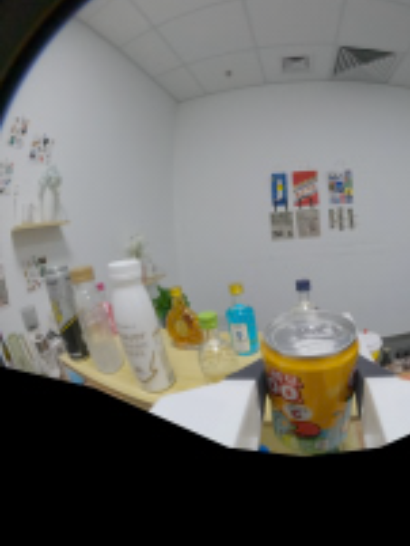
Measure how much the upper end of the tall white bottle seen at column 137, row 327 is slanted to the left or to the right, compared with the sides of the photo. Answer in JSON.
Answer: {"direction": "left", "degrees": 16}
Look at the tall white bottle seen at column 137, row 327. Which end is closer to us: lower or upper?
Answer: Upper
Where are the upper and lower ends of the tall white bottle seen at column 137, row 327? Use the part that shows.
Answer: column 123, row 260 and column 161, row 390
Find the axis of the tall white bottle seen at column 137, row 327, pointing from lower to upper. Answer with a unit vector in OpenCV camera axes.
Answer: [-0.15, -0.98, -0.10]
